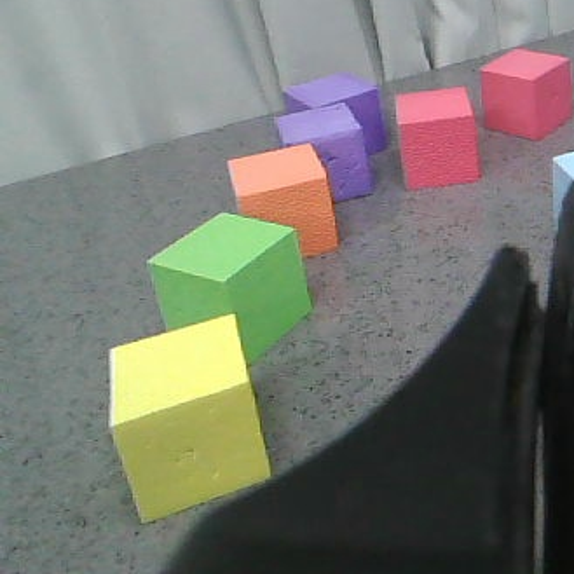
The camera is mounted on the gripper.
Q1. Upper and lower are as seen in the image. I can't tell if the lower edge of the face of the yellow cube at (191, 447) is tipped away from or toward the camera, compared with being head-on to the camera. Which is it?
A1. Away from the camera.

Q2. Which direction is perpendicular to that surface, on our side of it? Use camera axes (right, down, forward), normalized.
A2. [0.18, 0.53, -0.83]

